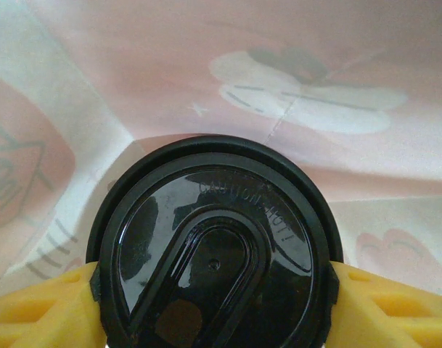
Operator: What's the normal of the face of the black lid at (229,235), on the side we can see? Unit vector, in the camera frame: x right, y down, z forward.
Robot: (0.07, -0.24, -0.97)
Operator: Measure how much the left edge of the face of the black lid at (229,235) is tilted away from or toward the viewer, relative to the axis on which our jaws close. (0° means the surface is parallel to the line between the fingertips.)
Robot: 3 degrees toward the viewer
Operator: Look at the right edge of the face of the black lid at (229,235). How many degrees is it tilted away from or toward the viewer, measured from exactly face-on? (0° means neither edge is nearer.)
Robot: 5 degrees away from the viewer
